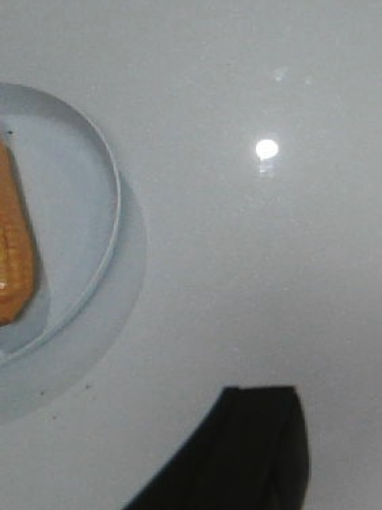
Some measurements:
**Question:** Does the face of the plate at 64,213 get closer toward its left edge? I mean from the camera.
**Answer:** nope

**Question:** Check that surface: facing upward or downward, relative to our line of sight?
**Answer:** up

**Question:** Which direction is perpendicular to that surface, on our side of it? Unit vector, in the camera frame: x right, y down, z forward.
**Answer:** [-0.29, -0.36, -0.89]

